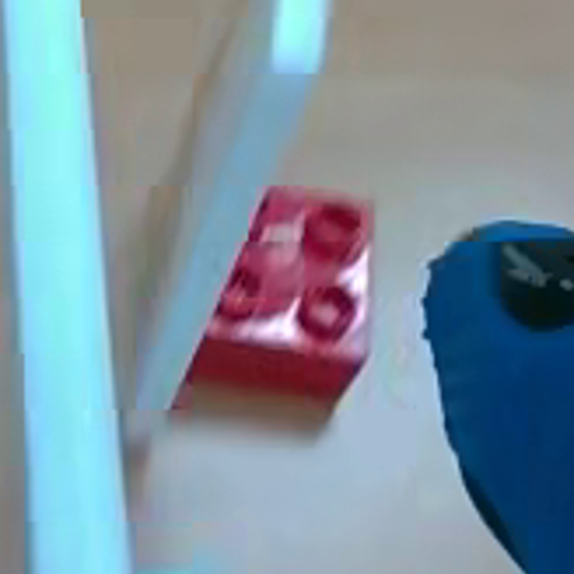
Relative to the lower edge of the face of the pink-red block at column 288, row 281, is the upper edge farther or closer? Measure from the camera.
farther
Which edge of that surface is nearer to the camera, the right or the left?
left
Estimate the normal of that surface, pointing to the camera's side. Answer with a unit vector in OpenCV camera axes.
(0.15, -0.52, -0.84)
